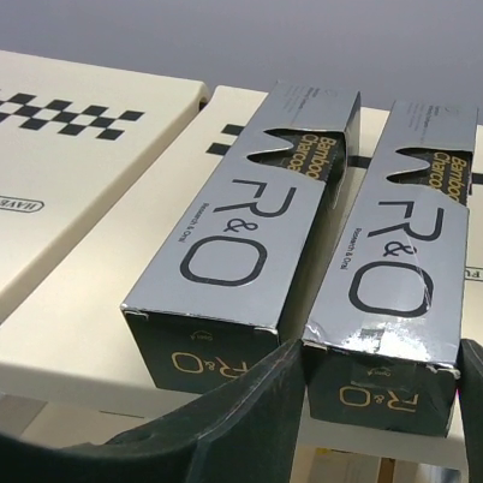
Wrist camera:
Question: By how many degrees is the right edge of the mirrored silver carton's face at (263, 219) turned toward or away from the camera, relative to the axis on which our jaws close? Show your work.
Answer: Normal (right, down, forward): (-0.10, -0.77, -0.63)
Line between the fingertips: (0.96, -0.01, -0.29)
Result: away from the camera by 6°

